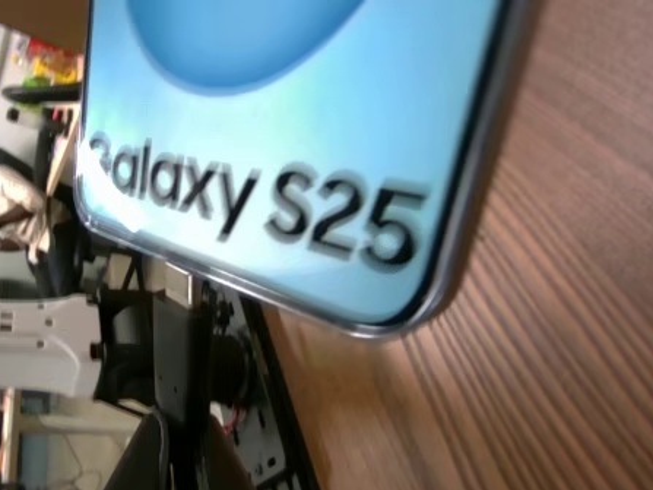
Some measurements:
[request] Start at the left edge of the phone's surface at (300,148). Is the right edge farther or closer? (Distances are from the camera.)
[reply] closer
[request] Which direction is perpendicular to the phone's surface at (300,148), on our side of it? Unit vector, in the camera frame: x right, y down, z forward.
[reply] x=-0.49, y=0.04, z=-0.87
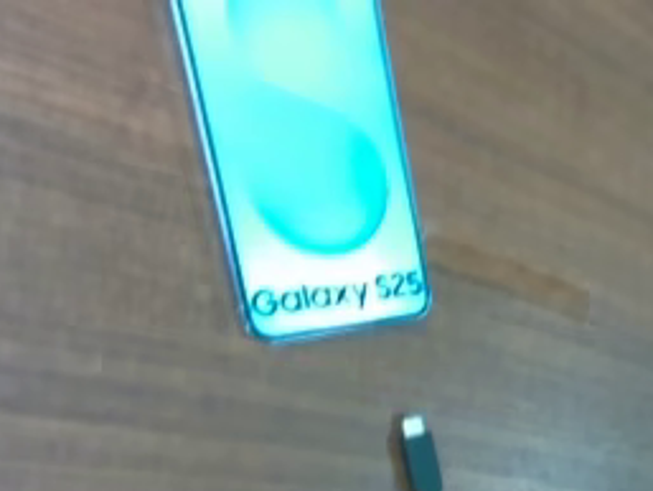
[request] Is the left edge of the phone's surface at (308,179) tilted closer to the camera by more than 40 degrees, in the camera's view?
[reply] no
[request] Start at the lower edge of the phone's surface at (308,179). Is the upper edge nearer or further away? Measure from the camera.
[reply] further away
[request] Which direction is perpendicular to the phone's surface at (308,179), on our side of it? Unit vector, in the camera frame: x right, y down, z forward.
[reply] x=0.38, y=-0.15, z=-0.91
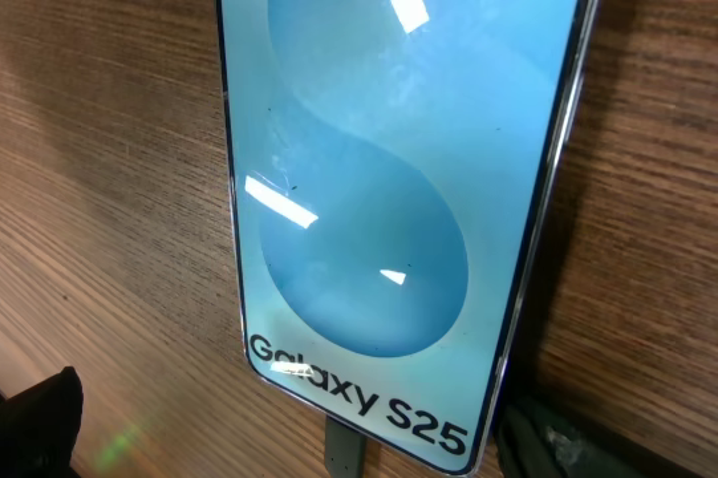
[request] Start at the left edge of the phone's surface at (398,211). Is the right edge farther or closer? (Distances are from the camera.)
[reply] closer
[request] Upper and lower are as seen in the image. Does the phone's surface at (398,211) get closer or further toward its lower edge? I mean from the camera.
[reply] further
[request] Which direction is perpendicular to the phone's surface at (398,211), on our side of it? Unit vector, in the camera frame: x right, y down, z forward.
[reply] x=-0.41, y=0.36, z=-0.84
